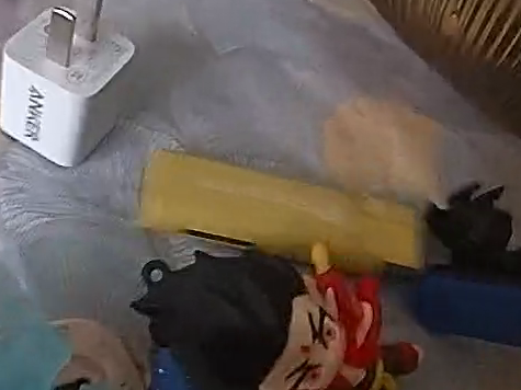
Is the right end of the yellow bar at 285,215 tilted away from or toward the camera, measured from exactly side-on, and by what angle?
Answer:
away by 16 deg
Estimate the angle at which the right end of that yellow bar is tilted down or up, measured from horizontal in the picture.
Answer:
down by 13 deg
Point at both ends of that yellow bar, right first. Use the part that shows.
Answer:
428,249 and 140,182
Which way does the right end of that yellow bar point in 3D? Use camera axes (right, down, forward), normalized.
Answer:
x=0.95, y=0.22, z=0.22
